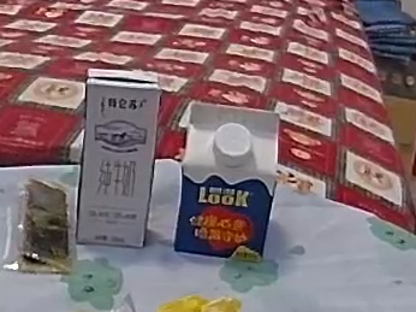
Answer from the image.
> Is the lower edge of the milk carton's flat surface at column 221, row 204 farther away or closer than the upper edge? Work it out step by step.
Normal (right, down, forward): [0.00, 0.42, -0.91]
Result: farther away
